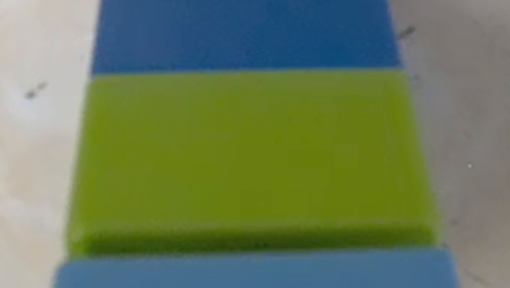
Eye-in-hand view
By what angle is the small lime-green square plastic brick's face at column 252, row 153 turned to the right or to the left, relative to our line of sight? 0°
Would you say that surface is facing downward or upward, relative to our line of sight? up
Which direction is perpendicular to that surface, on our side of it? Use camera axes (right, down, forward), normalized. [0.00, -0.65, -0.76]
